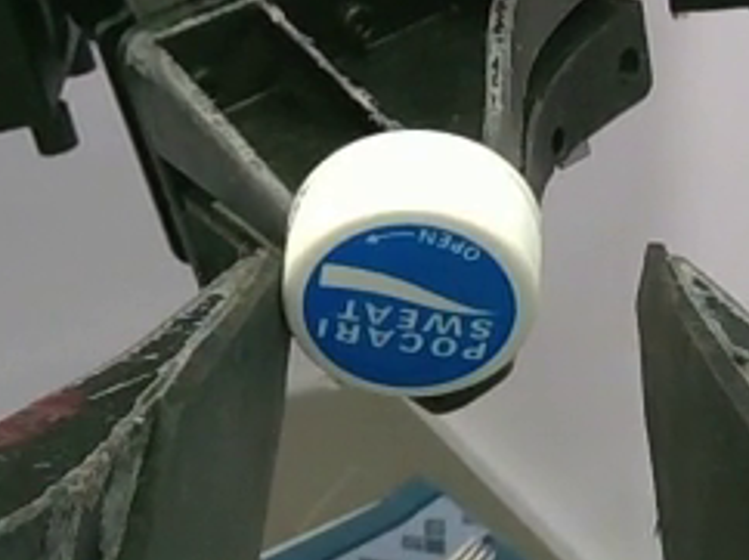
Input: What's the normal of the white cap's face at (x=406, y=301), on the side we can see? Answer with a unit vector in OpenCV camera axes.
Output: (-0.12, 0.58, -0.81)
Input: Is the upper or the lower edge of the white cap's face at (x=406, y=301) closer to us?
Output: the upper edge
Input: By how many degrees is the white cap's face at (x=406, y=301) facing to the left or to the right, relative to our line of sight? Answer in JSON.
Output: {"direction": "left", "degrees": 7}
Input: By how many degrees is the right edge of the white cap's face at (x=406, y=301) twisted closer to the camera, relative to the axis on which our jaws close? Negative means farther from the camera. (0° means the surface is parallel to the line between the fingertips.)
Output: 3
